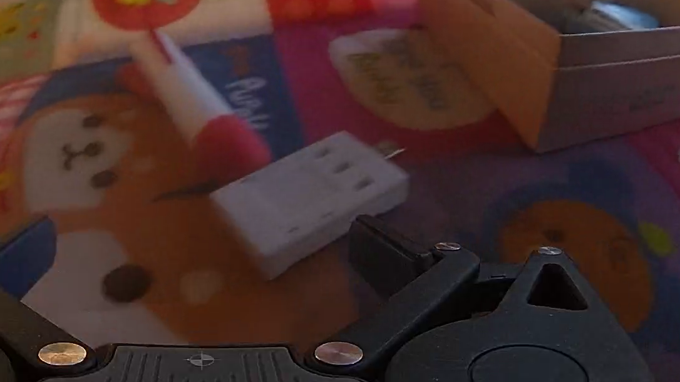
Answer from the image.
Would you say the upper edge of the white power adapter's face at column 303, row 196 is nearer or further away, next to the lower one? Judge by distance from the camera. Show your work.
Normal (right, down, forward): (0.00, -0.74, -0.68)
Result: Further away
